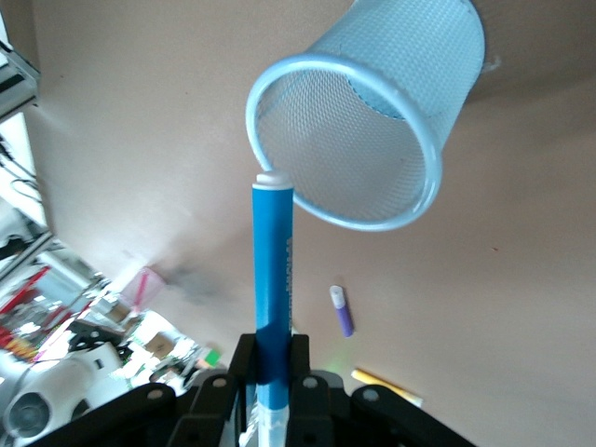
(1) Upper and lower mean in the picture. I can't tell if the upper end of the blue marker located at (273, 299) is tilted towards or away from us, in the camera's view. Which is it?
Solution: Towards
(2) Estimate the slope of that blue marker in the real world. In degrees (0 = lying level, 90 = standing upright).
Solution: 33 degrees
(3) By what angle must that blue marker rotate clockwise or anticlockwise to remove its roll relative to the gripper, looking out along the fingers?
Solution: Turn it anticlockwise by 2 degrees
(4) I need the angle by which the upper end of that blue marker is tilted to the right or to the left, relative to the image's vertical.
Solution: 0 degrees
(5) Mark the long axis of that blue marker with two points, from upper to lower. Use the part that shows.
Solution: (272, 171) and (273, 446)
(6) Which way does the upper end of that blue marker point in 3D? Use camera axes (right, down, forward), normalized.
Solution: (0.02, -0.96, -0.29)
